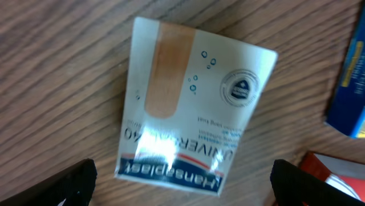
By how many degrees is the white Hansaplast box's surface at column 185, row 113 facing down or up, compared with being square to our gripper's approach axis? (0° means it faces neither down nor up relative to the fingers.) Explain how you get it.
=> Normal (right, down, forward): (-0.01, 0.34, -0.94)
Fingers: (0.00, -0.42, 0.91)
Result: 5° up
